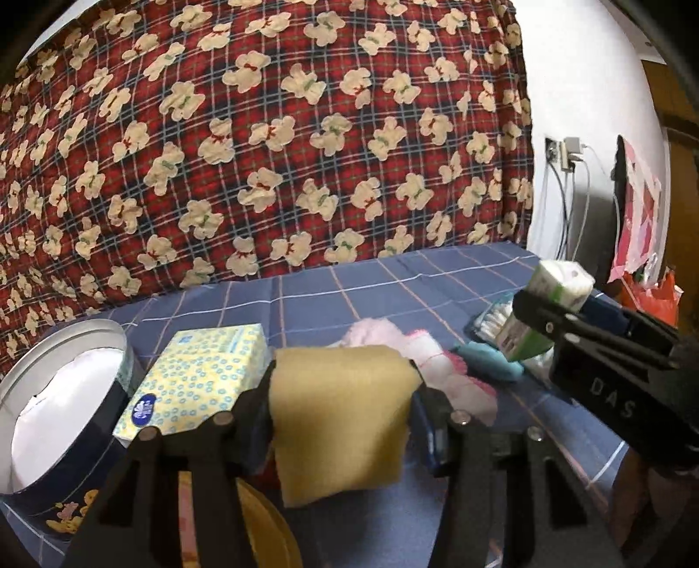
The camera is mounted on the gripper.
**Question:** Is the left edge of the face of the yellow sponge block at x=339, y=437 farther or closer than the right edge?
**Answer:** Closer.

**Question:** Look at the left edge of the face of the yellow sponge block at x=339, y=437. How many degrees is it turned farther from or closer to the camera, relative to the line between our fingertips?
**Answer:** 11° closer to the camera.

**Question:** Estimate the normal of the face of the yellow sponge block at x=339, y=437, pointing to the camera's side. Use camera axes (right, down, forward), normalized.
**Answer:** x=0.23, y=-0.04, z=-0.97

